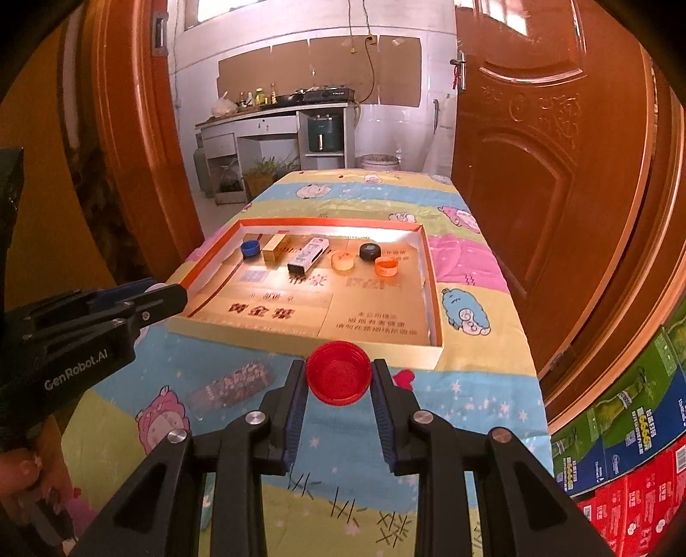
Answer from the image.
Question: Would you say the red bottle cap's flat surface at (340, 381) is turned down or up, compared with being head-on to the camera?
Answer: Up.

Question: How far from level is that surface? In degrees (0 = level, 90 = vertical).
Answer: 15°.

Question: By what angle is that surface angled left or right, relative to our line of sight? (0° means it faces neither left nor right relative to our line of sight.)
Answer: Left by 1°.

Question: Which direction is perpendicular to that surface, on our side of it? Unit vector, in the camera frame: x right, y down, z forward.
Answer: (-0.01, -0.60, -0.80)

